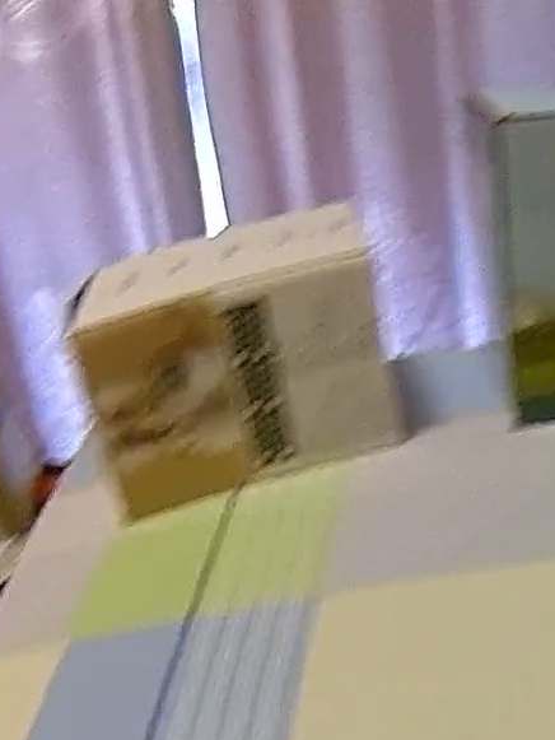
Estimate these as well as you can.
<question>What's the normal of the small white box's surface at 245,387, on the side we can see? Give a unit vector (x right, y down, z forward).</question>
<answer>(0.06, 0.36, -0.93)</answer>
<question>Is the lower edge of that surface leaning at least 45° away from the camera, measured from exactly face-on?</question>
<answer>No</answer>
